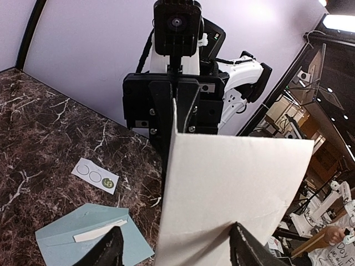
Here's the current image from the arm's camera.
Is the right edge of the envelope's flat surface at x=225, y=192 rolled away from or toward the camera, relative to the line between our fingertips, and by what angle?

9° away.

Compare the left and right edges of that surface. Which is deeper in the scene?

Right.

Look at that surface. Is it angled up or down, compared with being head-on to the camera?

Down.

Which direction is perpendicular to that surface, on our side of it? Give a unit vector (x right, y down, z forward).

x=0.18, y=0.28, z=-0.94

